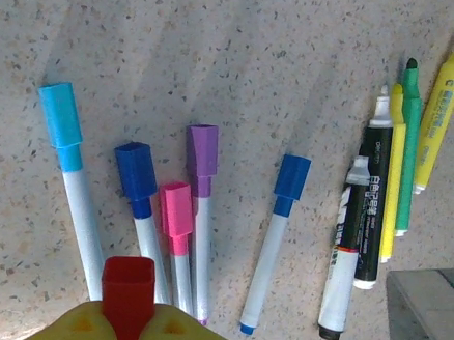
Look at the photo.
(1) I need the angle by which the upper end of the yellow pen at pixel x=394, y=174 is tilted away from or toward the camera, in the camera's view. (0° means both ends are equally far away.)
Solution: toward by 10 deg
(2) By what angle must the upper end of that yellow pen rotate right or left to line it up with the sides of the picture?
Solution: turn it left by 5 deg
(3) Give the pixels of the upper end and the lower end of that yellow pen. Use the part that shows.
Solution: x=402, y=84 and x=386, y=262
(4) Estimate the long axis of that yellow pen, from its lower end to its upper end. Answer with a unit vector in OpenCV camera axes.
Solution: (0.00, -0.99, -0.17)
